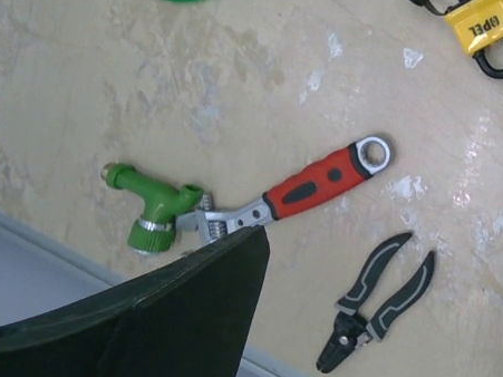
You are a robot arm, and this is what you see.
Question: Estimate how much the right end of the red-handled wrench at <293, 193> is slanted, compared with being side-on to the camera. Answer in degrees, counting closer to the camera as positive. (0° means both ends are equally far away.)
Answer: 38

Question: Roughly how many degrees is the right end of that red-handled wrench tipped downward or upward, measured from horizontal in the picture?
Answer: 24 degrees upward

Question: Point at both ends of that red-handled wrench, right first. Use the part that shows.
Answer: <391, 150> and <184, 242>

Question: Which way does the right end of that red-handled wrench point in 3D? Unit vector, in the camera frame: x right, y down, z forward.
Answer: (0.69, -0.34, -0.64)

